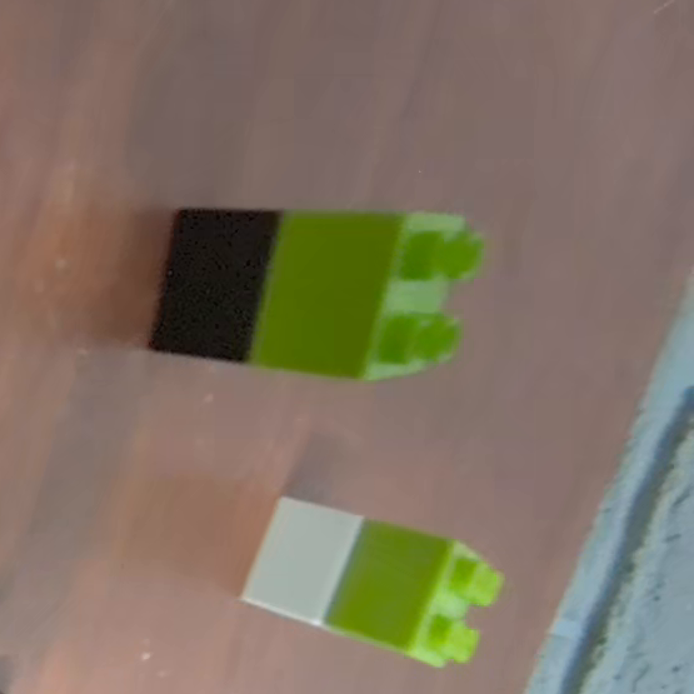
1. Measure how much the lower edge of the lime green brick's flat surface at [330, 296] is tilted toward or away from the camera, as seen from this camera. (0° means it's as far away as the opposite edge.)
Toward by 4°.
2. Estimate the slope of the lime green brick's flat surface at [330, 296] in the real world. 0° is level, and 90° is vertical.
86°.
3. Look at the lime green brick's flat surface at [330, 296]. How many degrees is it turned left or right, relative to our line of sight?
Left by 21°.
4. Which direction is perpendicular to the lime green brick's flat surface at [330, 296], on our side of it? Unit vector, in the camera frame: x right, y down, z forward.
(-0.34, -0.04, -0.94)
